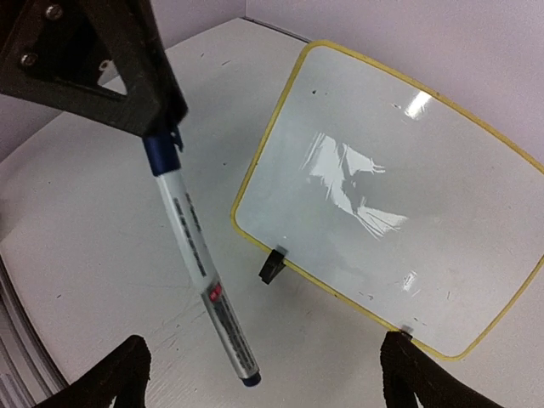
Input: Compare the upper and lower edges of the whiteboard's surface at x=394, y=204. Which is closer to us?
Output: The upper edge.
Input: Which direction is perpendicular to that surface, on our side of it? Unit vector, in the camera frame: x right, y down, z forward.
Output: (-0.39, 0.21, -0.90)
